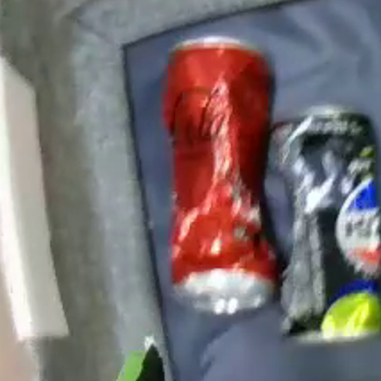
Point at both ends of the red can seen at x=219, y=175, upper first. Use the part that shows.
x=216, y=37 and x=224, y=312
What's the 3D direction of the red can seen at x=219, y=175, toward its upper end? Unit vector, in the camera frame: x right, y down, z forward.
[-0.02, -0.97, 0.23]
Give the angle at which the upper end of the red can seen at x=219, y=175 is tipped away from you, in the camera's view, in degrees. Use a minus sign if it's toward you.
15
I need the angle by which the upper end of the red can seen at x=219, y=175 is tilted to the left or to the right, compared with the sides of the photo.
To the left by 2 degrees
